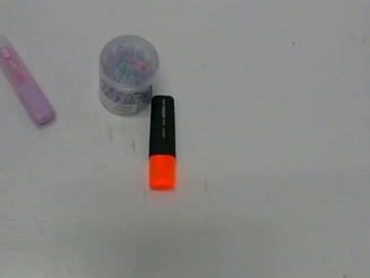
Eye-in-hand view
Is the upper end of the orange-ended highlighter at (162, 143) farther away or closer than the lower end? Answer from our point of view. Farther away.
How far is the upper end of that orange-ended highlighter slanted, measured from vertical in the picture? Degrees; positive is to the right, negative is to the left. 0
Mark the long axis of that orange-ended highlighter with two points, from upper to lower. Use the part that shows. (162, 95) and (162, 189)
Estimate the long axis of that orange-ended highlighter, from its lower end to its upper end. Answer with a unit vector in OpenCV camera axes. [-0.03, -0.86, 0.50]
